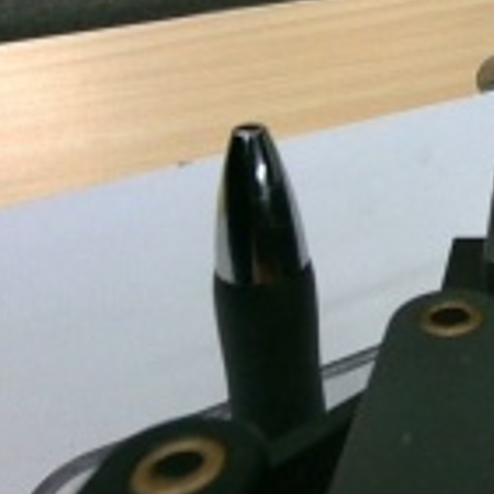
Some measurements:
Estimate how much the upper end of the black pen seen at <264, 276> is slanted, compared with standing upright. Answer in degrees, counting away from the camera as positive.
29
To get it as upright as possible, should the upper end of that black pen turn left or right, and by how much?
turn it right by 6 degrees
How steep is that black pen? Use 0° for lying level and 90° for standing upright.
61 degrees
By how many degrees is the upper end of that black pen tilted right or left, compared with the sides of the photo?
left by 7 degrees
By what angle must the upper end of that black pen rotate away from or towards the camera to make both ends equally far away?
turn it away from the camera by 28 degrees
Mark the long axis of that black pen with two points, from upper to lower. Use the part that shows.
<247, 124> and <282, 434>
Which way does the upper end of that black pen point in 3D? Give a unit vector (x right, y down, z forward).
(-0.12, -0.90, -0.41)
